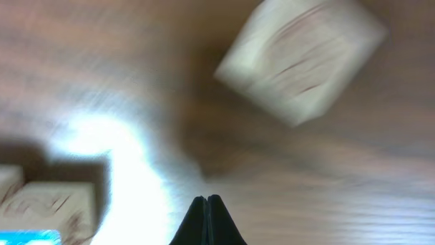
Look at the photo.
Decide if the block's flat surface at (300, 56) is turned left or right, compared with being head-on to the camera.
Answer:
Right.
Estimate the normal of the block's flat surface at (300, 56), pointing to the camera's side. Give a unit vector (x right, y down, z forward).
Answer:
x=0.12, y=0.26, z=-0.96
